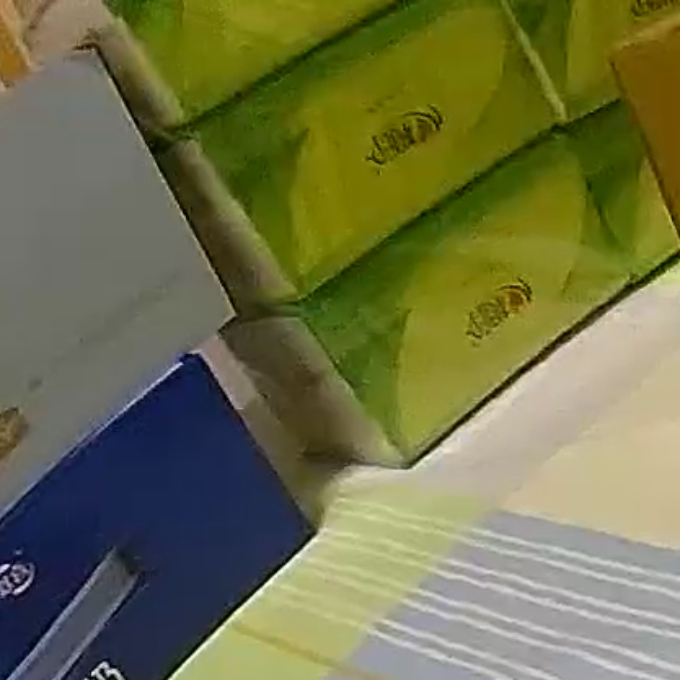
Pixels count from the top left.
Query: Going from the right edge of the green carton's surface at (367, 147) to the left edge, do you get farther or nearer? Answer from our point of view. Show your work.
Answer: Normal (right, down, forward): x=0.44, y=-0.03, z=-0.90
Result: Nearer.
